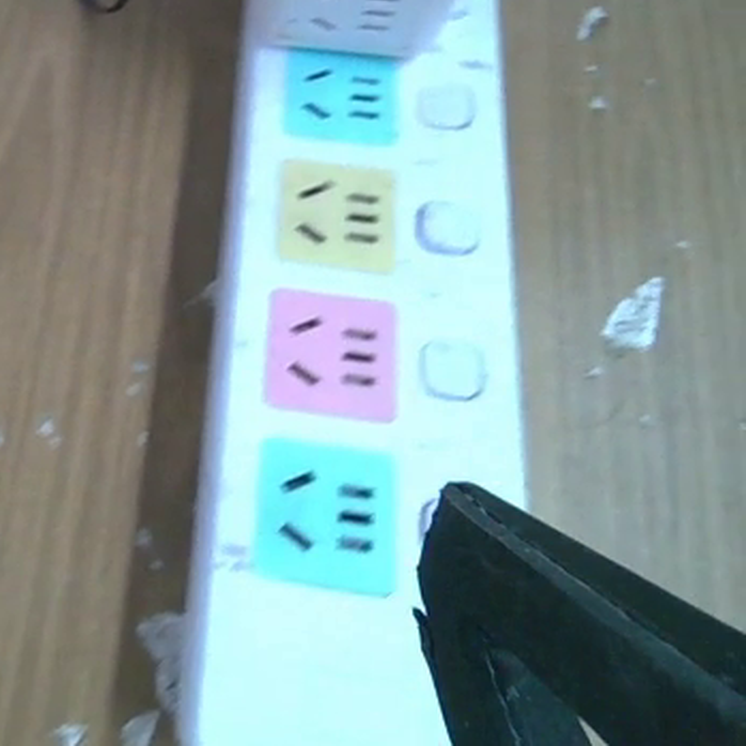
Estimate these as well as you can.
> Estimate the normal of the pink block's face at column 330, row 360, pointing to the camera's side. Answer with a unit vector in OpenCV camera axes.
[0.26, -0.29, -0.92]
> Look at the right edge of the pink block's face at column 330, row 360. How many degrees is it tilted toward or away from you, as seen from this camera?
Away by 13°.
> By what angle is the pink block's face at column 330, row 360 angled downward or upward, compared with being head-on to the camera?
Up by 18°.
